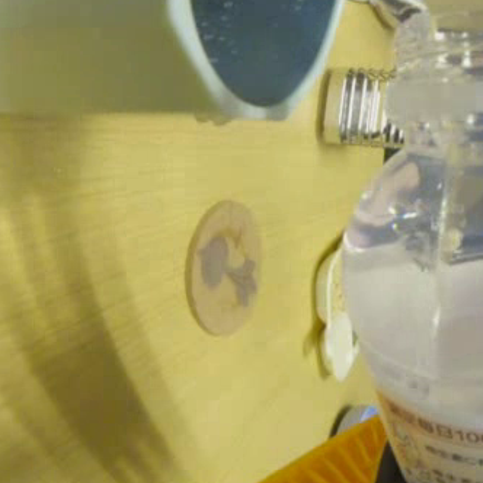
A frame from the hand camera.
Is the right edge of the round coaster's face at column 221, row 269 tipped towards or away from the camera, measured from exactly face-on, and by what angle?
away by 61 degrees

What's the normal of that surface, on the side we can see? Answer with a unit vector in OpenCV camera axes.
(0.89, 0.06, -0.45)

